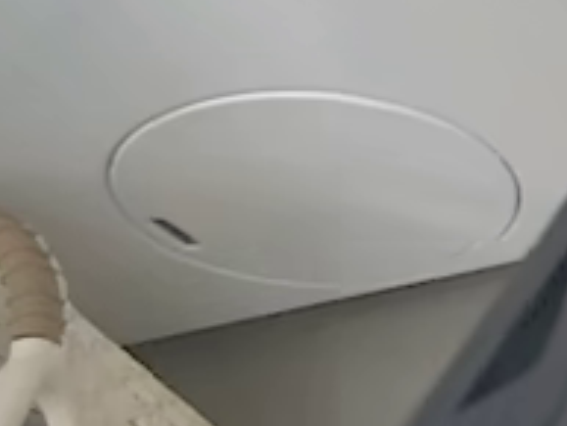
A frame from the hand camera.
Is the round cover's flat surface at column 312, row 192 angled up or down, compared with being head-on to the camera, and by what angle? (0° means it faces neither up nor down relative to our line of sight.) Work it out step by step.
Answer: Normal (right, down, forward): x=-0.12, y=0.87, z=-0.47
Result: 61 degrees down
